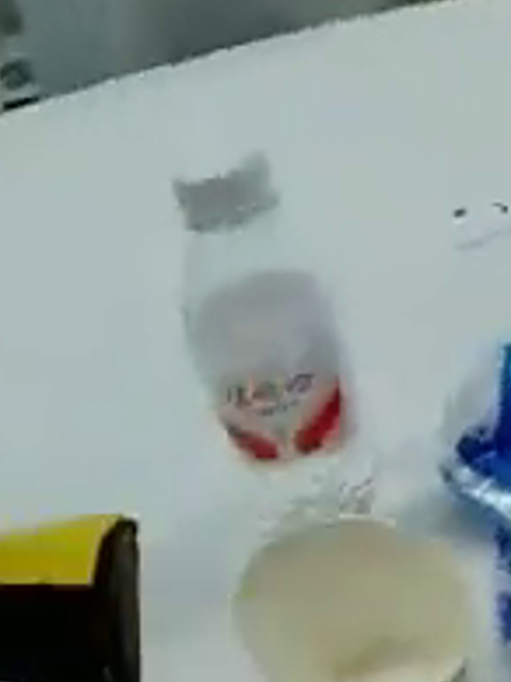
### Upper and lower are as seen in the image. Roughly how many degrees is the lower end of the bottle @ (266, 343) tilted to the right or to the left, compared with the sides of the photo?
right by 18°

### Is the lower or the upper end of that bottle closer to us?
upper

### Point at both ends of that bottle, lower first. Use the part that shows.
(327, 517) and (215, 165)

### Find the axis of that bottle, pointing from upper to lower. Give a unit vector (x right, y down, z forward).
[0.27, 0.85, 0.45]

